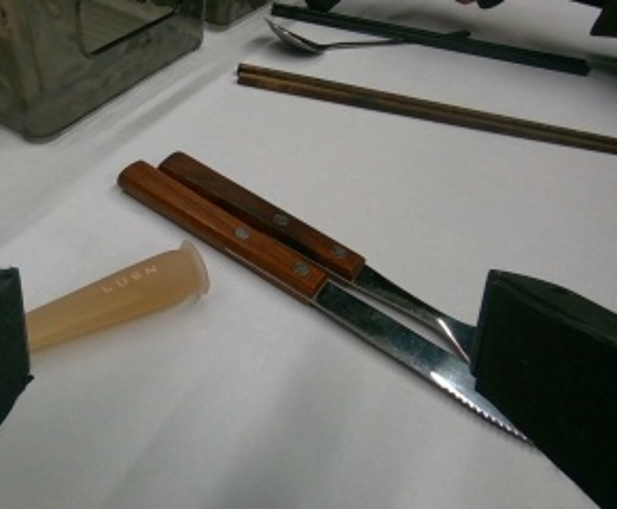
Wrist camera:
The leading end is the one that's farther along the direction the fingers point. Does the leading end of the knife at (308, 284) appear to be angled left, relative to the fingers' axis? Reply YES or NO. YES
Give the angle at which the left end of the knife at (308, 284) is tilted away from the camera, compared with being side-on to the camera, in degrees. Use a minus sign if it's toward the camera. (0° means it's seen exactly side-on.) 6
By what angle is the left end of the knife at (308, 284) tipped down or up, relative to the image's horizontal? 33 degrees up
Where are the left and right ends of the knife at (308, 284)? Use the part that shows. (124, 166) and (534, 429)
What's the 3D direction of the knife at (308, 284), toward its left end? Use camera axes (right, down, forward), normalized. [-0.84, -0.53, 0.12]
